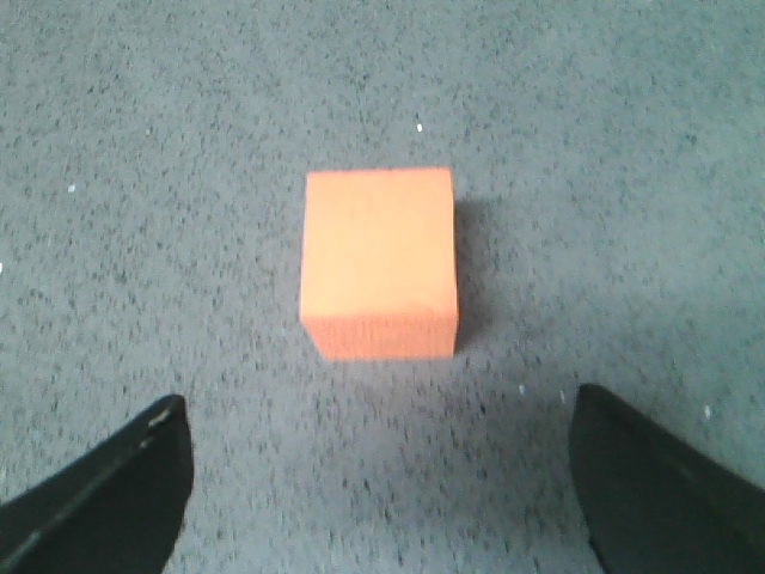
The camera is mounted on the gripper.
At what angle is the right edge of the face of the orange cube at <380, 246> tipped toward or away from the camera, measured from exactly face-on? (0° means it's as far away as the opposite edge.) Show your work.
Normal (right, down, forward): (-0.06, -0.37, -0.93)
Result: toward by 4°

